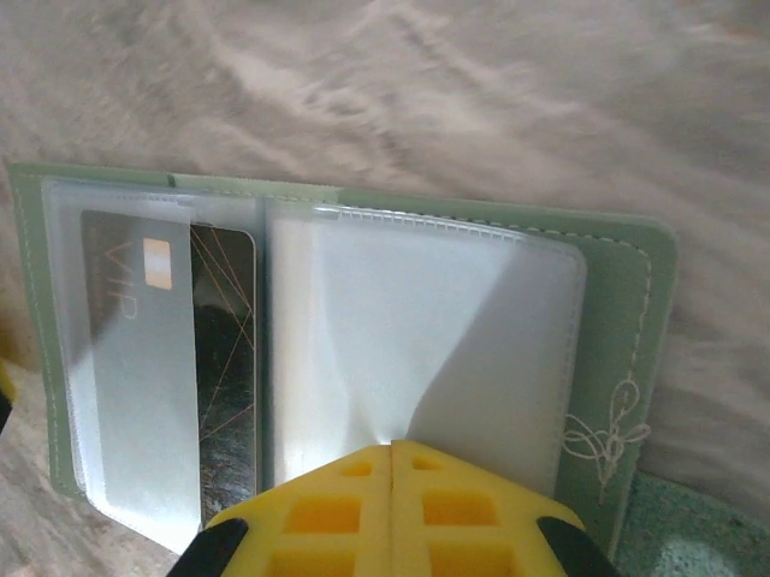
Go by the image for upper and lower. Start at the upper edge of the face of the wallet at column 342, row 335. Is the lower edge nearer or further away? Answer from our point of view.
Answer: Further away.
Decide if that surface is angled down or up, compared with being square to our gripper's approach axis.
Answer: Up.
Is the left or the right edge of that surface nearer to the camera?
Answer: Right.
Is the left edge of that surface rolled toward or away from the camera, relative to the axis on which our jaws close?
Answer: Away.
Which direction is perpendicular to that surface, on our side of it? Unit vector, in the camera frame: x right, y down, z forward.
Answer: [-0.40, 0.17, -0.90]
